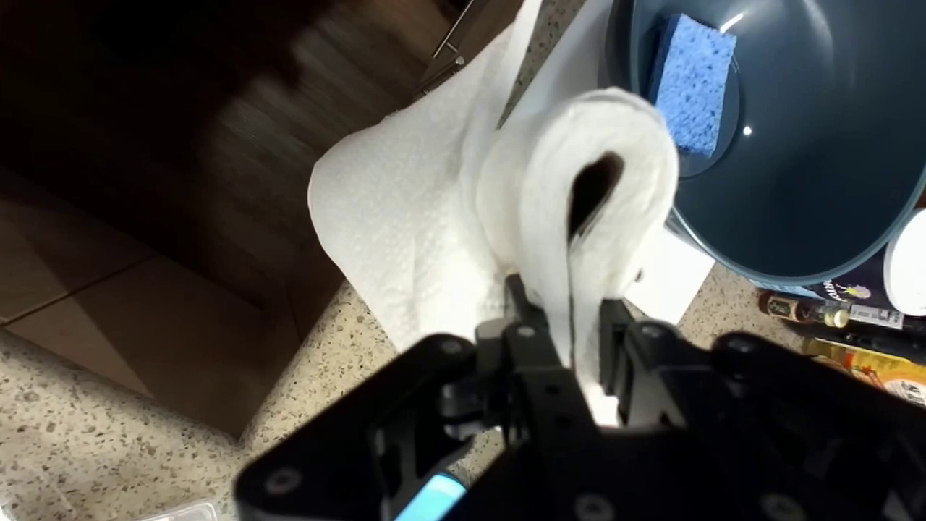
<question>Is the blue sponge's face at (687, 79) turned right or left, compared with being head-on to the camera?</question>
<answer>Right</answer>
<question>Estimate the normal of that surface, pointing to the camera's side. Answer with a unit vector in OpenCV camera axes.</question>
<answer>(0.28, 0.10, -0.95)</answer>
